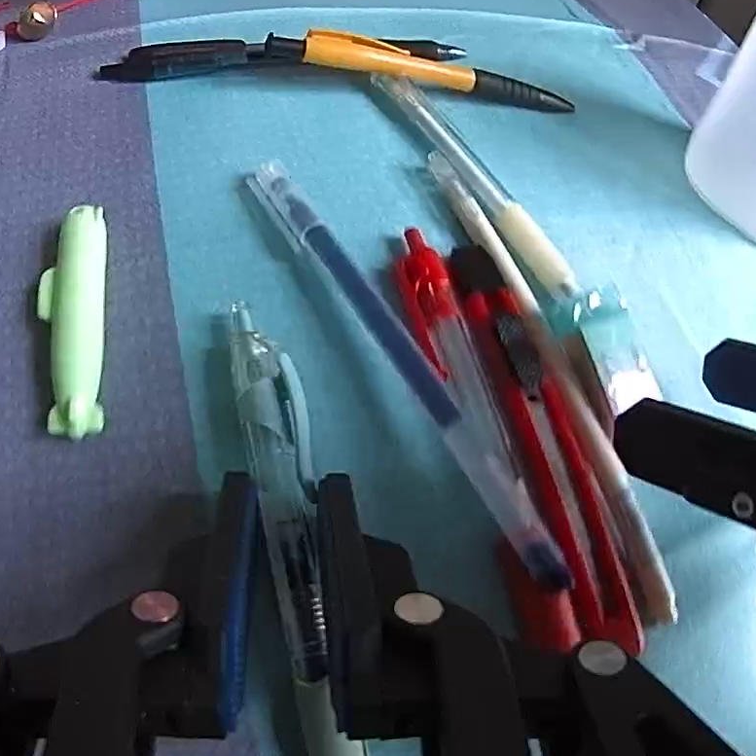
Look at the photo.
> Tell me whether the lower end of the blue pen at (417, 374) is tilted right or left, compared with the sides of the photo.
Right.
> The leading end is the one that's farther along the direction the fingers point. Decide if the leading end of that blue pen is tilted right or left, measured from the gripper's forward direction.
Left.
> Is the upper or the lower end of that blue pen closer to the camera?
The lower end.
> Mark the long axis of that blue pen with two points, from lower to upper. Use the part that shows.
(564, 587) and (260, 166)
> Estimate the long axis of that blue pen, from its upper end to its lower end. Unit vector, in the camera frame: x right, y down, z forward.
[0.53, 0.77, -0.35]
